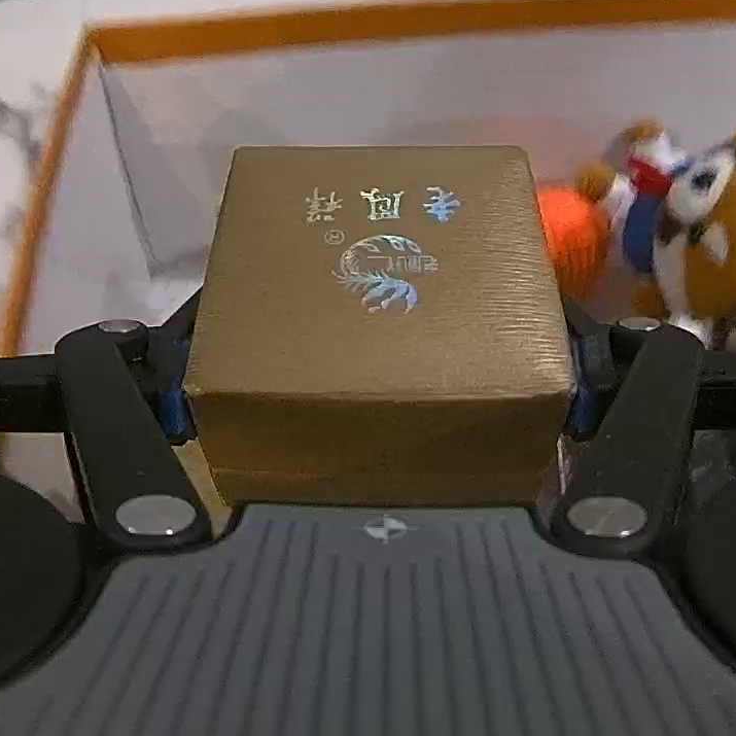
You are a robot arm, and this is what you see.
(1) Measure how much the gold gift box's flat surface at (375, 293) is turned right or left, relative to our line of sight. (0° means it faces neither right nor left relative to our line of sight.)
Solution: 0 degrees.
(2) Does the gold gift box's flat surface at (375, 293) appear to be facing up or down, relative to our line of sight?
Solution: Up.
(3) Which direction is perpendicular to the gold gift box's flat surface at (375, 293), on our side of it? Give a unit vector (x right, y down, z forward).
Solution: [-0.01, -0.55, -0.83]
